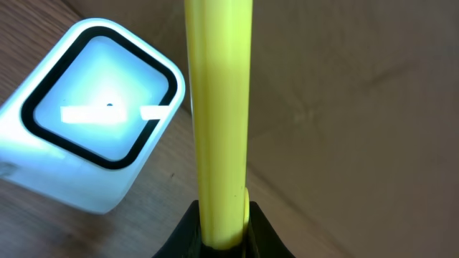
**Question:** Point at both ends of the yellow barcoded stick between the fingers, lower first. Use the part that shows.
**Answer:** (221,249) and (218,0)

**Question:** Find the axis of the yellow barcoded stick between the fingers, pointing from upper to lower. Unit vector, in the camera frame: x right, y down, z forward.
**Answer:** [0.00, 0.94, 0.35]

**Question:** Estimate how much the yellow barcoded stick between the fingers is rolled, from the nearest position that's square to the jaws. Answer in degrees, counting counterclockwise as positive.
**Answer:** 0

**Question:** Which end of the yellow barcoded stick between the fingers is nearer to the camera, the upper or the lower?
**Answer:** upper

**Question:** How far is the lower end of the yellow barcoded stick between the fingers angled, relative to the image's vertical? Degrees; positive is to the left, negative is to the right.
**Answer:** -1

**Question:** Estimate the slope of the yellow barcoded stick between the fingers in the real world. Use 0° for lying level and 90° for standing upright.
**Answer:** 35 deg

